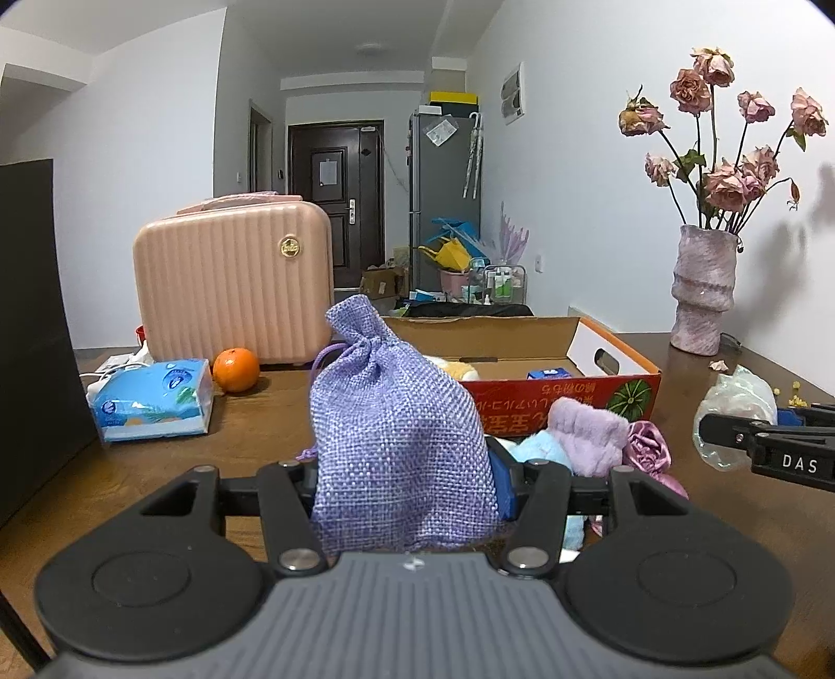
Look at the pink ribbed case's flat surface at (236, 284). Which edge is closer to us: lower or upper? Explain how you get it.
Normal (right, down, forward): (0.14, 0.31, -0.94)
Result: Upper
